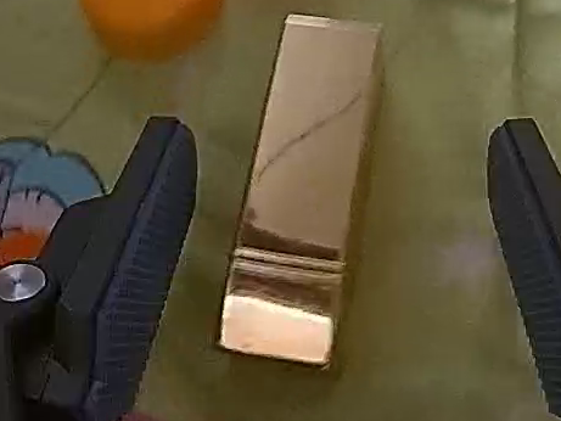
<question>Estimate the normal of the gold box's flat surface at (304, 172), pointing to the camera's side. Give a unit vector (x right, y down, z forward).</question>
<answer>(-0.15, -0.31, -0.94)</answer>
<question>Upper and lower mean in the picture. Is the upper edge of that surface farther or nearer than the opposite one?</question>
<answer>Farther.</answer>
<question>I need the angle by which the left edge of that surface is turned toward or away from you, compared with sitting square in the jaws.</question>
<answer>Away by 4°.</answer>
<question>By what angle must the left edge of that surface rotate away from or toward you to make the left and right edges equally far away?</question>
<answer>Turn it toward me by 8°.</answer>
